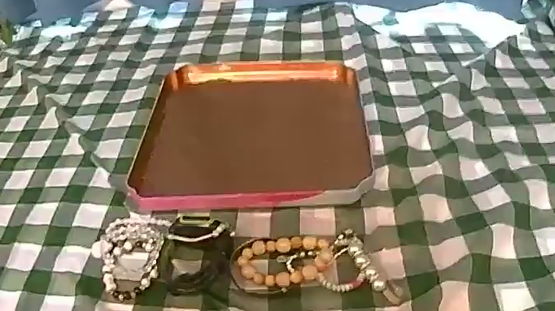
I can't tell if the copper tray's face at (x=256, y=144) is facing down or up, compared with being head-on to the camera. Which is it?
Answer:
up
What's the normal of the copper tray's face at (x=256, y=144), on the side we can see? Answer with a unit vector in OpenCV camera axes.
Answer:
(-0.05, -0.77, -0.64)
